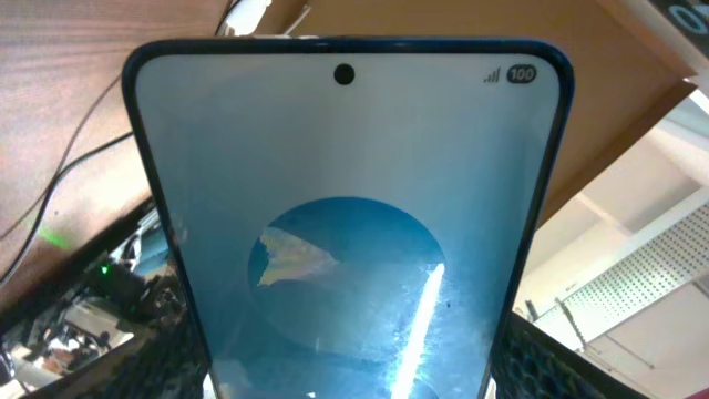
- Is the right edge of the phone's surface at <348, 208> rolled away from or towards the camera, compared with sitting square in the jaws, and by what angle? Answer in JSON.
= {"direction": "towards", "degrees": 1}
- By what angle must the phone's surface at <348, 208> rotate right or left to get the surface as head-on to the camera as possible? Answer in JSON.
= {"turn": "right", "degrees": 2}
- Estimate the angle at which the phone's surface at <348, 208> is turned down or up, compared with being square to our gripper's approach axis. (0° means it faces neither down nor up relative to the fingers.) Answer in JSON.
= {"direction": "none", "degrees": 0}
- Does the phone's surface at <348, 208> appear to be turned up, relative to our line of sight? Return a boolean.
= false
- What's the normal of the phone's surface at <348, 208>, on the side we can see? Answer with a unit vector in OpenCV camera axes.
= [-0.02, 0.44, -0.90]
